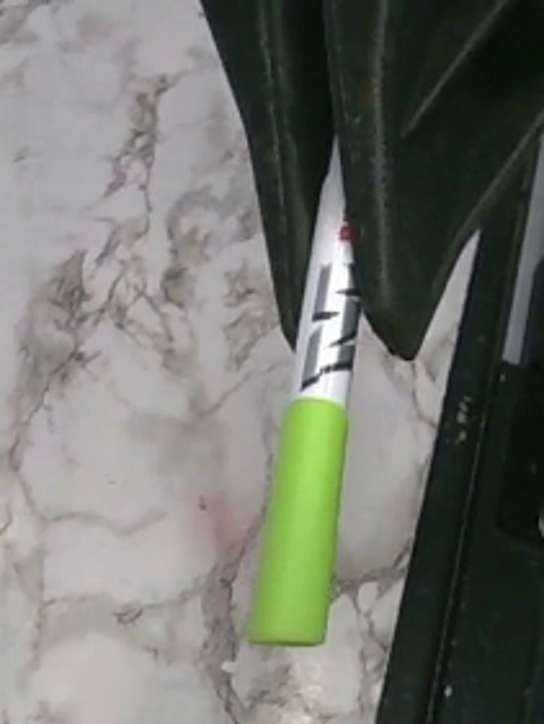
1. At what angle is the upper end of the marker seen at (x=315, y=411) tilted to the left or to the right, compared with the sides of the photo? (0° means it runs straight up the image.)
6 deg right
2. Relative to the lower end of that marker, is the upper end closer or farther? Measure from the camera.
farther
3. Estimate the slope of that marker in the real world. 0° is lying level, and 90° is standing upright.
6 deg
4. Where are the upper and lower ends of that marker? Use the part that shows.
(x=345, y=151) and (x=288, y=647)
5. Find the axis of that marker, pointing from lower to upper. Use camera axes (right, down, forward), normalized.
(0.11, -0.85, 0.52)
